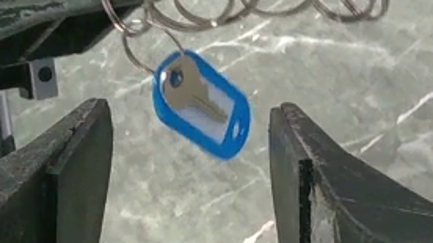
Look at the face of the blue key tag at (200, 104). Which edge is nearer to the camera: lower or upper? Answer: The upper edge.
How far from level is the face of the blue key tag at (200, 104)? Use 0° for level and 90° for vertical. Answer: 69°.
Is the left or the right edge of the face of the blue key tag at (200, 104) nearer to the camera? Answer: The left edge.
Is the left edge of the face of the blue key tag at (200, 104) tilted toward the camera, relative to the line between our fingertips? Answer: Yes.
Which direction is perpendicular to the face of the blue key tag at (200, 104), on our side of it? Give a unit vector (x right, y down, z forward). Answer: [0.38, 0.17, -0.91]
